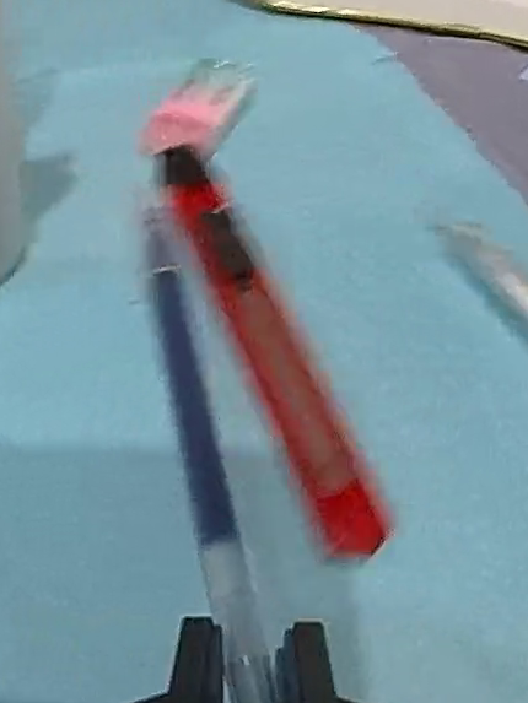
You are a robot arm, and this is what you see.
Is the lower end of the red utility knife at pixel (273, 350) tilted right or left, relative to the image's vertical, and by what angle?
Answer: 26° right.
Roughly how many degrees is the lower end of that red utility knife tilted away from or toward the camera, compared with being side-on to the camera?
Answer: 37° toward the camera.
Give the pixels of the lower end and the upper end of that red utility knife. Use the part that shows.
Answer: (372, 554) and (171, 148)
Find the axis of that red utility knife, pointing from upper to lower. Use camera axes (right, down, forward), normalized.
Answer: [0.36, 0.75, -0.55]
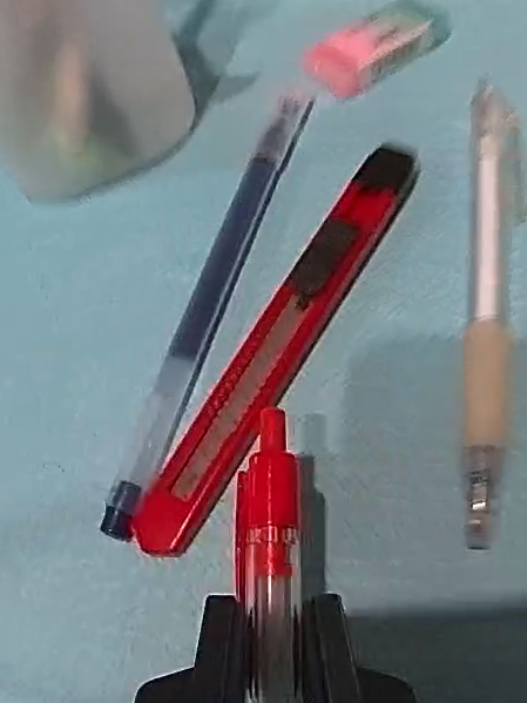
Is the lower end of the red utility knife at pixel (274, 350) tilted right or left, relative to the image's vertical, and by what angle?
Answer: 33° left.
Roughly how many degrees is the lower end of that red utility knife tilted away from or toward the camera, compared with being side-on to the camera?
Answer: 21° toward the camera.
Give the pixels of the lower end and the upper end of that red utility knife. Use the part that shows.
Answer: (146, 552) and (405, 149)
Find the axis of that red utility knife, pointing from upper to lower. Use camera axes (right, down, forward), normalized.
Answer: [-0.51, 0.80, -0.32]
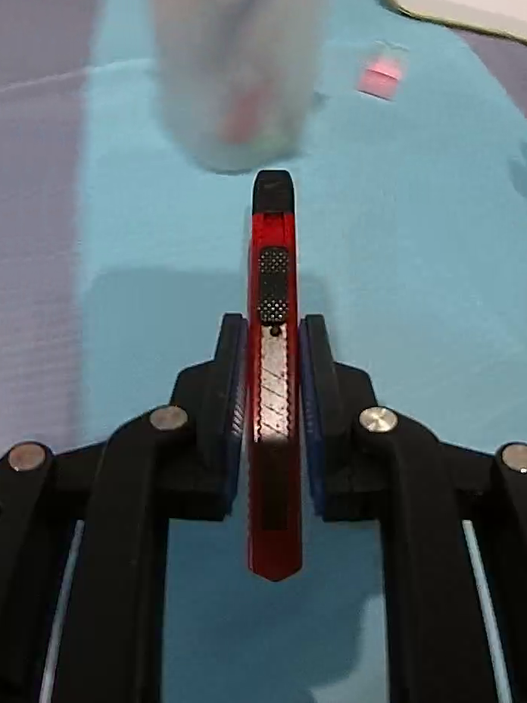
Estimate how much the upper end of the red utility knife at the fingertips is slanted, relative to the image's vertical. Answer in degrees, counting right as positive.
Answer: -1
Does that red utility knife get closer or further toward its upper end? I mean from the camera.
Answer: Further.
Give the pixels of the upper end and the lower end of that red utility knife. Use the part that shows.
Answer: (271, 170) and (277, 580)
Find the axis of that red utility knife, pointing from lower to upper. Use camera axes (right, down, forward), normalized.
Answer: [0.00, -0.93, 0.37]
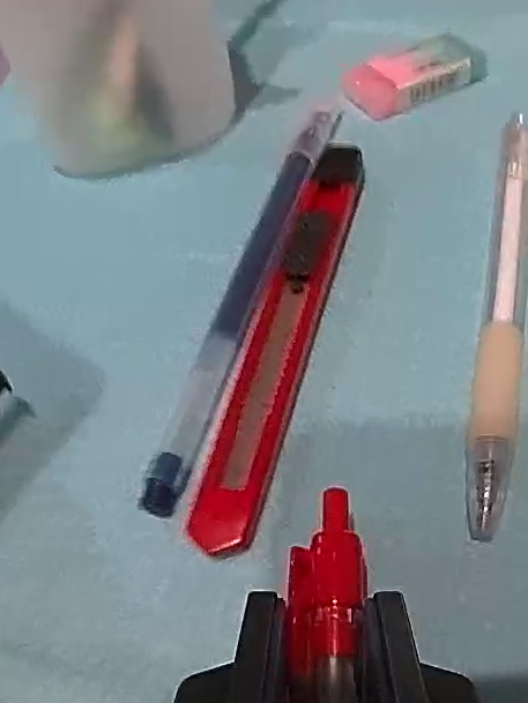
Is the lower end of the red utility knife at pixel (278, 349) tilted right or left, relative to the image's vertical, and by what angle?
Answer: 18° left.
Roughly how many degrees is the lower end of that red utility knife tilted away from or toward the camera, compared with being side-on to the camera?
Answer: 35° toward the camera.
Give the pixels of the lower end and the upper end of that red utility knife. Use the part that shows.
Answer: (214, 556) and (346, 144)
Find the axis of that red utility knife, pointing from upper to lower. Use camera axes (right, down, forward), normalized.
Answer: [-0.27, 0.81, -0.52]
